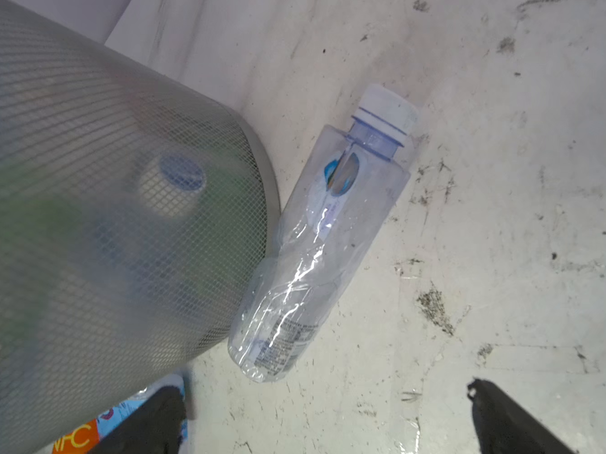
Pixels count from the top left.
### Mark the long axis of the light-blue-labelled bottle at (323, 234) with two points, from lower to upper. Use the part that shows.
(248, 377) and (397, 95)

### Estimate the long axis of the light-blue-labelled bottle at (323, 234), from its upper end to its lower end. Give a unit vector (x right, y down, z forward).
[-0.45, 0.85, 0.28]

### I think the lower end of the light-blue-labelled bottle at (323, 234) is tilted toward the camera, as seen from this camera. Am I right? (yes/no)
No.

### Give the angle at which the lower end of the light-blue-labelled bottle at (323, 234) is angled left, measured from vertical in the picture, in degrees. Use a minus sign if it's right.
28

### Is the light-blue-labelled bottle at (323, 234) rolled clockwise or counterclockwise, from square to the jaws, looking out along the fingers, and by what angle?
Clockwise by 29°.

